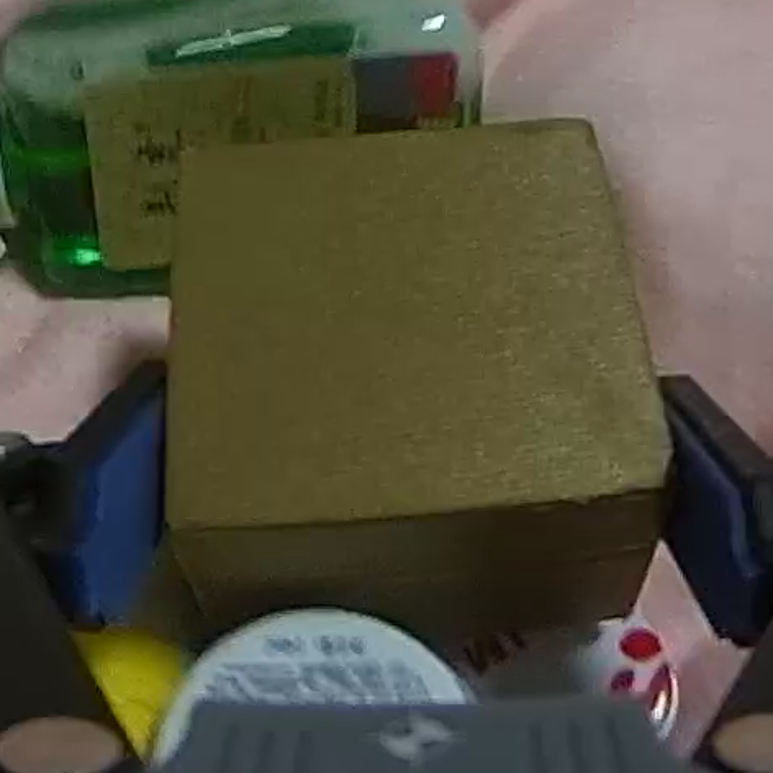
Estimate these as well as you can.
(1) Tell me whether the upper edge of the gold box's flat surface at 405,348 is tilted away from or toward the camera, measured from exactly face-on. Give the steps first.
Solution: Normal (right, down, forward): (-0.06, -0.47, -0.88)
Result: away from the camera
